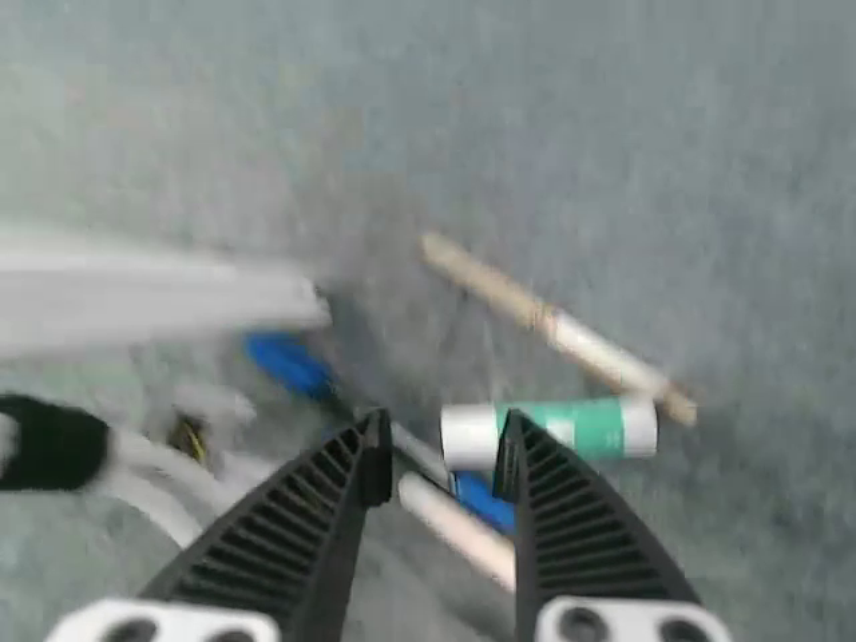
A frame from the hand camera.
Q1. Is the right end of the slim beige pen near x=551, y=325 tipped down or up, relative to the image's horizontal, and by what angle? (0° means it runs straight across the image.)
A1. down by 32°

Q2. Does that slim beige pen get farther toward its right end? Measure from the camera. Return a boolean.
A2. false

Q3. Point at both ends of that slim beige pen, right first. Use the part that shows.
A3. x=698, y=417 and x=418, y=241

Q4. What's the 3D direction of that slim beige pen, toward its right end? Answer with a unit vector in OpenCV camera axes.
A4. x=0.74, y=0.52, z=-0.42

